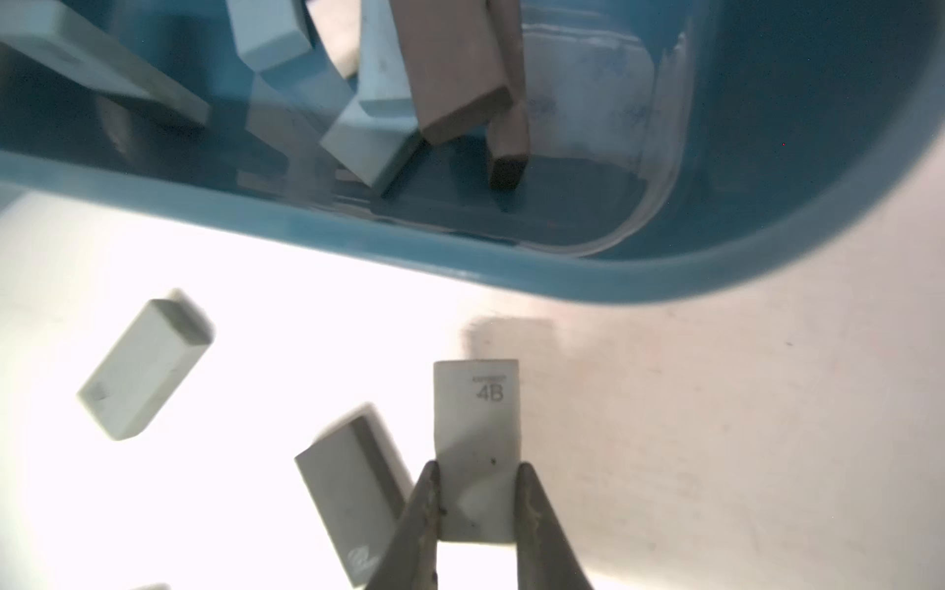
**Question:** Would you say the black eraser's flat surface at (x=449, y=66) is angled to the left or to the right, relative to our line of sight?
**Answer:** left

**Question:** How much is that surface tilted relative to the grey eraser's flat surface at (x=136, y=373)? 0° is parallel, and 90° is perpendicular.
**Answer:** 9 degrees

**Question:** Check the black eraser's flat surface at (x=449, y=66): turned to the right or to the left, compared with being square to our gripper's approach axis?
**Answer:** left

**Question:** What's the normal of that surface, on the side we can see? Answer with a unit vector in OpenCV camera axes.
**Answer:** x=-0.20, y=-0.06, z=-0.98

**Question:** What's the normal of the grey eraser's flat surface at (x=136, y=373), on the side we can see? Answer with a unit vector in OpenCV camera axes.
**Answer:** x=-0.04, y=-0.04, z=-1.00

